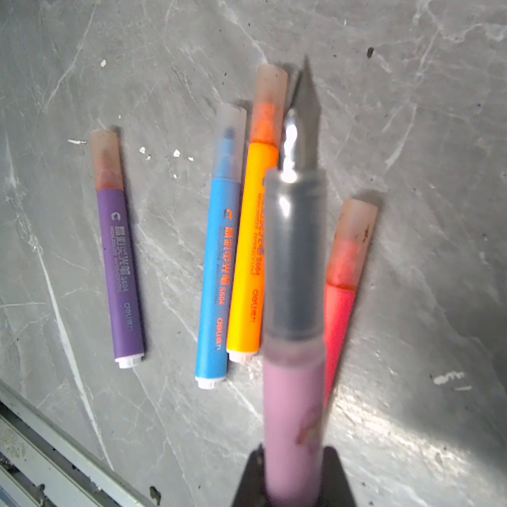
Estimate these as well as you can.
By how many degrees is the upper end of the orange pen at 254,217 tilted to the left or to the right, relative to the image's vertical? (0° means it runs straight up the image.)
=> 6 degrees right
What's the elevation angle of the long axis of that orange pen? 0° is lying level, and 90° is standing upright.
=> 1 degree
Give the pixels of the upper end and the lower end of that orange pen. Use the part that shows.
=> 270,64 and 239,362
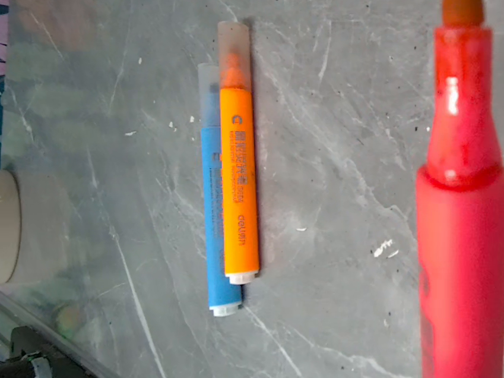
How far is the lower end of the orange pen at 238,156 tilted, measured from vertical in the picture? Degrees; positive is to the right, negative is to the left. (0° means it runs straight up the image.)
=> 2
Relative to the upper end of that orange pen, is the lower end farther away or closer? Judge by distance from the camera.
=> Closer
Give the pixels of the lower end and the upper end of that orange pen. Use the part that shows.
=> 242,284 and 234,22
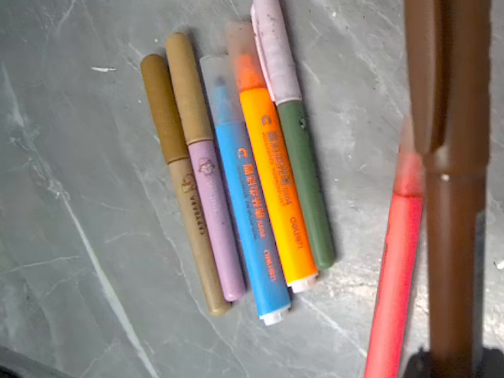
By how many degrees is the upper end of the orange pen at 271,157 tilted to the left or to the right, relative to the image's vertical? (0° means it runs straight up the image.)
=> 15 degrees left
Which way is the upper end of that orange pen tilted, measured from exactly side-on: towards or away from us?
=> Away
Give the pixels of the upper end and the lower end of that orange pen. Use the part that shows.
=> 234,22 and 307,288
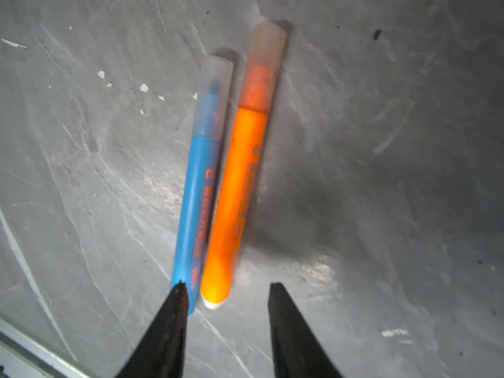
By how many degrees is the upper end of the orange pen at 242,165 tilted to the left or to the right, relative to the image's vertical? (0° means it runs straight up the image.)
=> 12 degrees right
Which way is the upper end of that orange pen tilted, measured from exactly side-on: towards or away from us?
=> Towards
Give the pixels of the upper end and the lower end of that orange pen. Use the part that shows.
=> 273,23 and 210,308
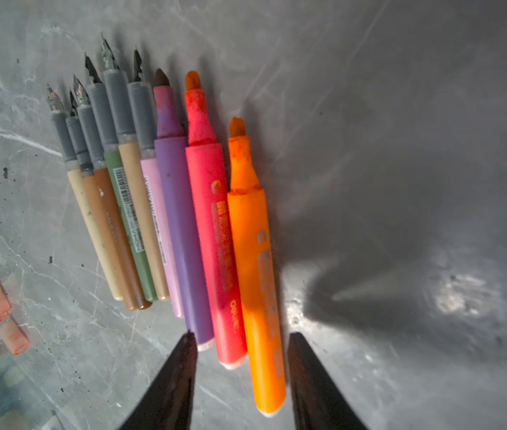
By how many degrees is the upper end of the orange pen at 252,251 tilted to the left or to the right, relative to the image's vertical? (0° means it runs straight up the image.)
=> 7 degrees left
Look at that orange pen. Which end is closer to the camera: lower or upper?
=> Upper
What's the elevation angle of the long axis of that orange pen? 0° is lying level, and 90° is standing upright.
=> 2 degrees
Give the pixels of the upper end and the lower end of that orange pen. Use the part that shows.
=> 236,117 and 273,415
